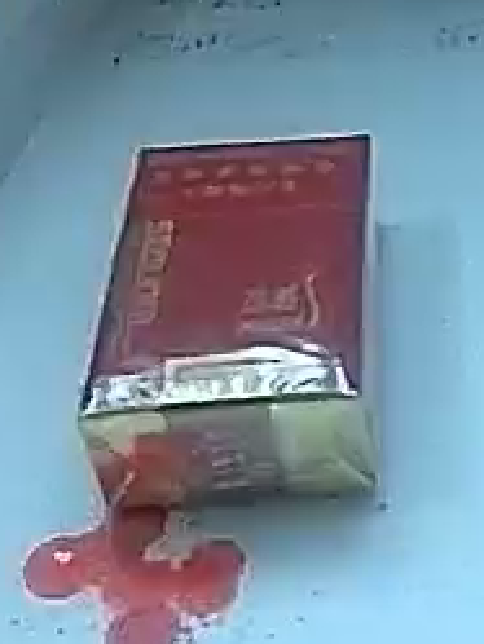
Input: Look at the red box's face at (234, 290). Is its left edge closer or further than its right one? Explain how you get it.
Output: Normal (right, down, forward): x=-0.17, y=-0.80, z=-0.58
Result: further
